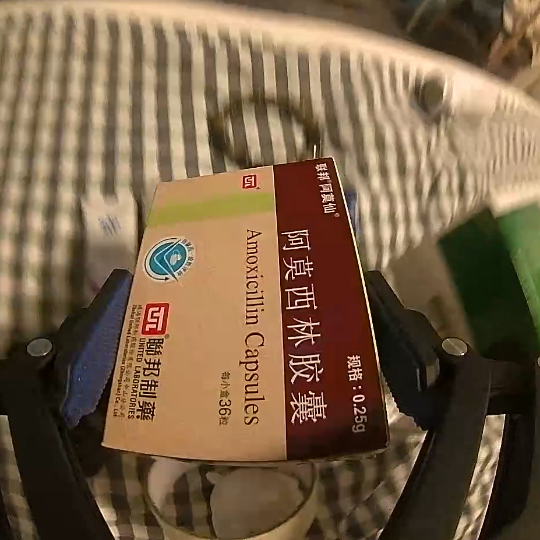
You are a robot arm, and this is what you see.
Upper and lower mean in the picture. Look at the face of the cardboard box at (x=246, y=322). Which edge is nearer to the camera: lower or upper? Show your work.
Normal (right, down, forward): [-0.13, -0.52, -0.84]
Result: lower
